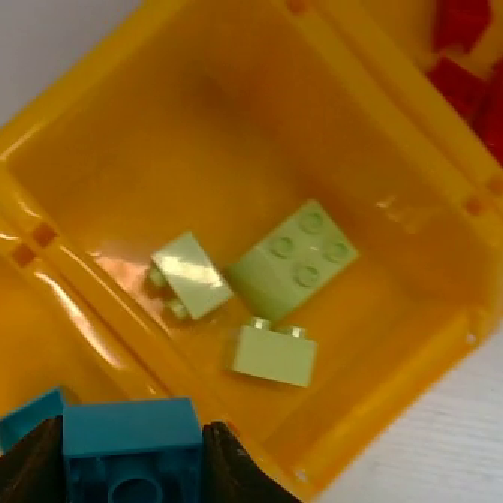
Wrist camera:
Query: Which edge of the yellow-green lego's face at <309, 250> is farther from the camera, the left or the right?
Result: right
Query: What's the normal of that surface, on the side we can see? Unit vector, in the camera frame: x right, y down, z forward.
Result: [0.15, -0.20, -0.97]
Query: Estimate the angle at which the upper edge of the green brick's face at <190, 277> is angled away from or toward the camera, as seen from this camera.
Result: 8 deg away
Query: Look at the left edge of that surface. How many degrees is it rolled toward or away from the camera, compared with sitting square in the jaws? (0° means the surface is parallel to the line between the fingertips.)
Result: 4 deg away
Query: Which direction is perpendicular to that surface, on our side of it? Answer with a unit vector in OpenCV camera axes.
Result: [0.10, -0.18, -0.98]
